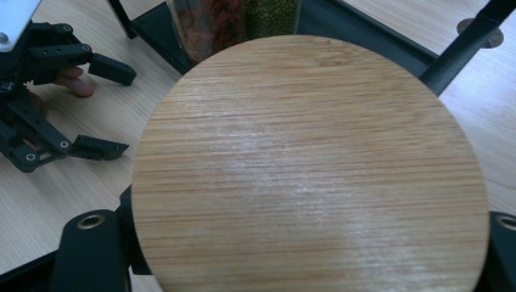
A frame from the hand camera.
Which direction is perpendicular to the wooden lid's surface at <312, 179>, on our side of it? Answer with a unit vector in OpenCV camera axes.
(-0.02, -0.34, -0.94)
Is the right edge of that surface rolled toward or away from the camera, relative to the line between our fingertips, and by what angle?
2° toward
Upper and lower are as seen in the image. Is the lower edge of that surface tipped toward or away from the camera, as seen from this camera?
toward
